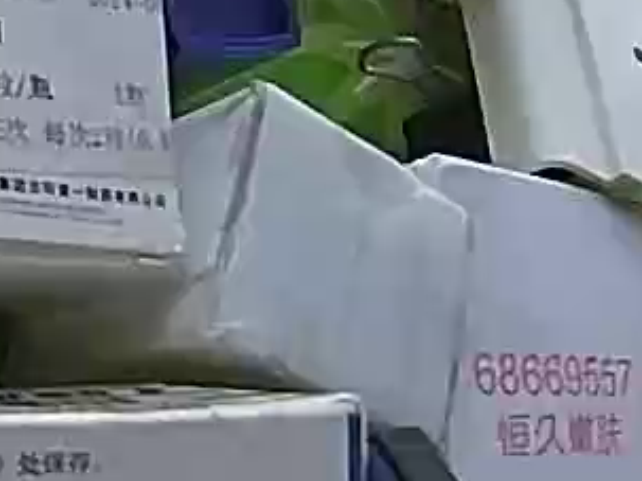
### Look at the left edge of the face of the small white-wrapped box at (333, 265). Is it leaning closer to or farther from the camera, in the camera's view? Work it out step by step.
Normal (right, down, forward): x=0.67, y=-0.17, z=-0.72
Result: closer to the camera

